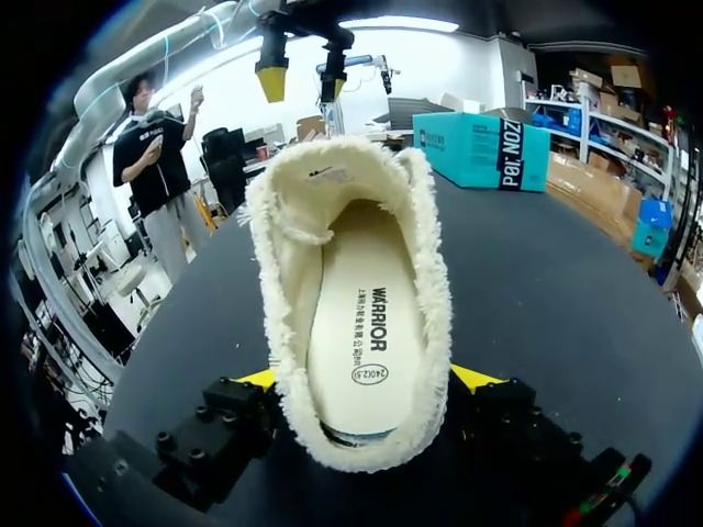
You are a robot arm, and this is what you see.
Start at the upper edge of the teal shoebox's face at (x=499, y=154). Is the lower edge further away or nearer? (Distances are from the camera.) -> further away
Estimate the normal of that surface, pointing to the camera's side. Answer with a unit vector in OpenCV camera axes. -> [0.01, 0.58, -0.82]
